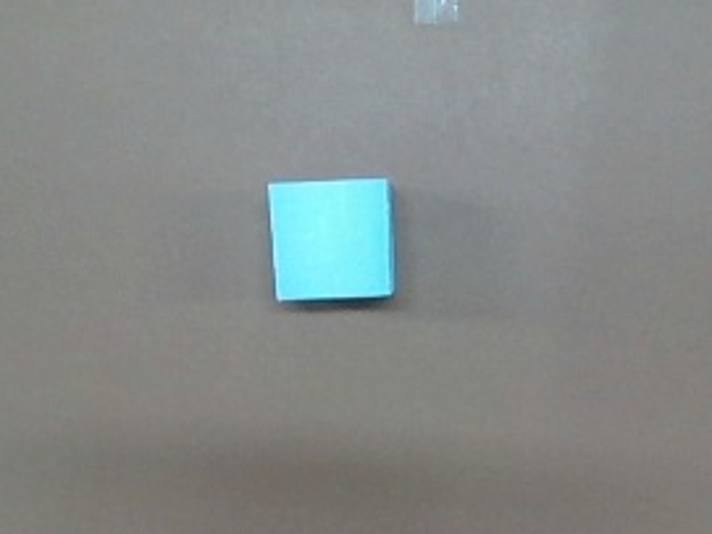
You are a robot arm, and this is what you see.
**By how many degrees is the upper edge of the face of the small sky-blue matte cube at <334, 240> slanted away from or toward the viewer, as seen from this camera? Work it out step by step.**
Normal (right, down, forward): (-0.06, 0.08, -1.00)
Result: toward the viewer by 3°

